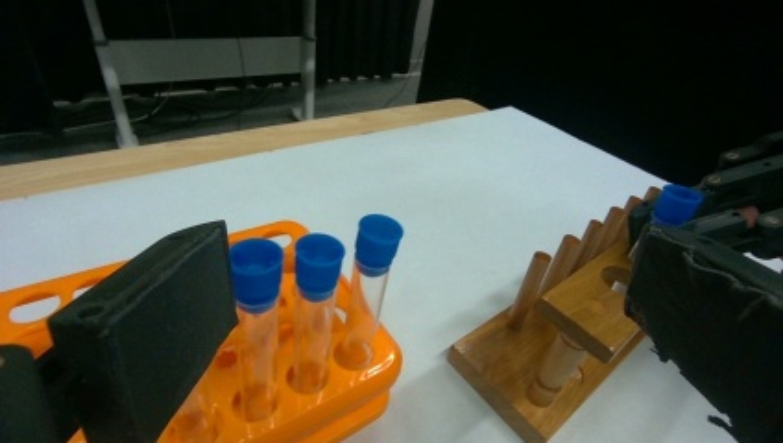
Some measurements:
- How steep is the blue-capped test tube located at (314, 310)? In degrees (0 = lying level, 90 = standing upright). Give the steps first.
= Ends: upper (320, 234); lower (308, 392)
Axis, lower to upper (right, down, forward): (0.16, -0.79, -0.59)
Up: (0.14, -0.80, -0.59)
Result: 89°
